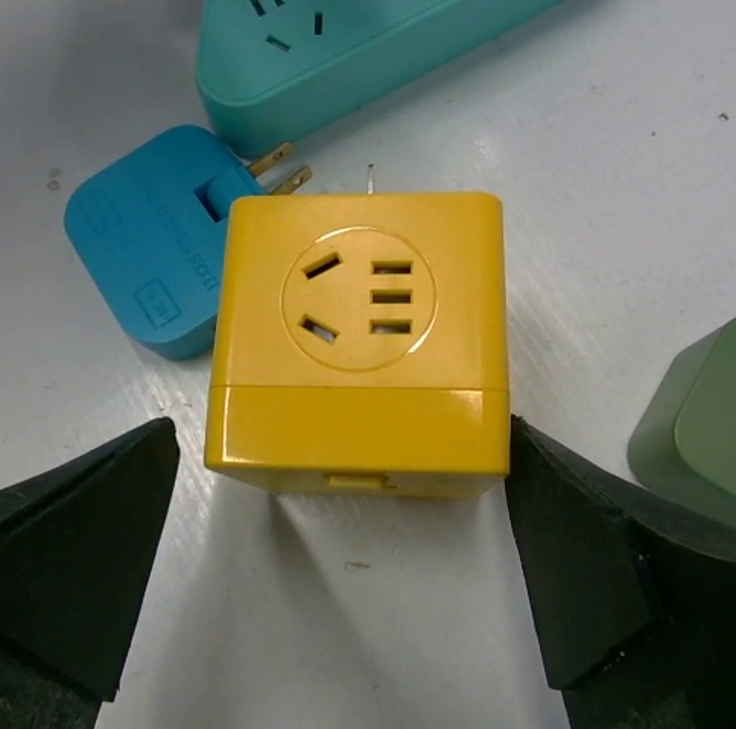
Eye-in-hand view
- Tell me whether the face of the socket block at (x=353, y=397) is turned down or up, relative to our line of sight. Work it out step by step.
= Normal (right, down, forward): x=-0.08, y=-0.26, z=-0.96
Result: up
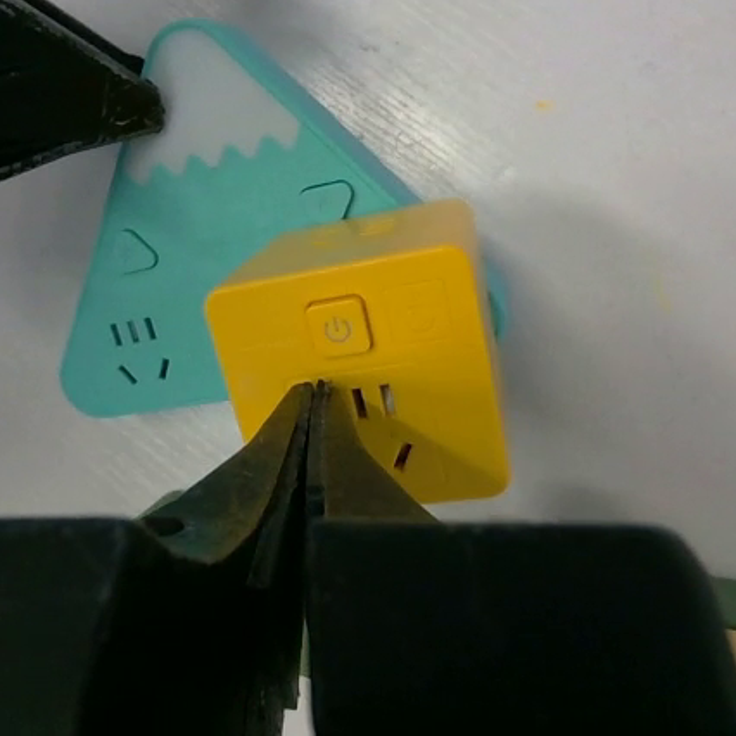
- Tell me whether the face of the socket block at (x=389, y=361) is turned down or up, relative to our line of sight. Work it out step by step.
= Normal (right, down, forward): x=-0.12, y=0.36, z=-0.92
Result: down
